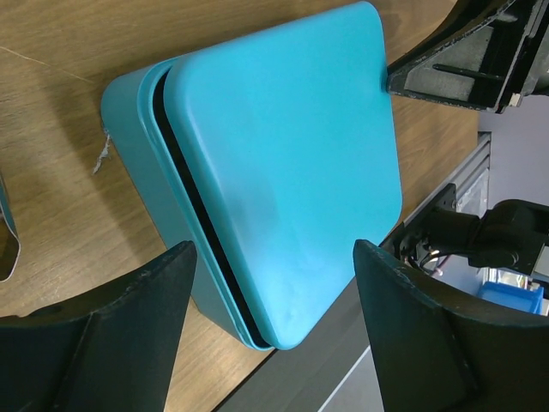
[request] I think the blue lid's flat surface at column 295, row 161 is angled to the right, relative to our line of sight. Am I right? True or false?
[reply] true
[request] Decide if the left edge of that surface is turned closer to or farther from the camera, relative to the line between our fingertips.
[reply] closer
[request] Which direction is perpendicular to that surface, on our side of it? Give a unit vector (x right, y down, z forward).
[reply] x=0.69, y=0.12, z=-0.71
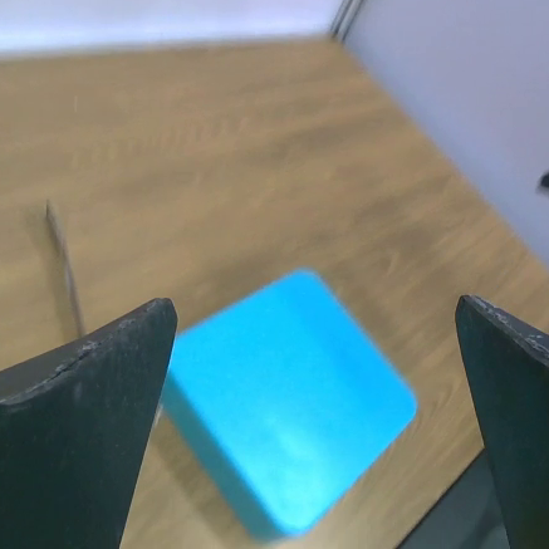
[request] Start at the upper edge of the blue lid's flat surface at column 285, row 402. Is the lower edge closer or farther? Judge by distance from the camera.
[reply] closer
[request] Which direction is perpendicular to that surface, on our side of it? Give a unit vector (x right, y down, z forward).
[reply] x=0.32, y=-0.54, z=-0.78
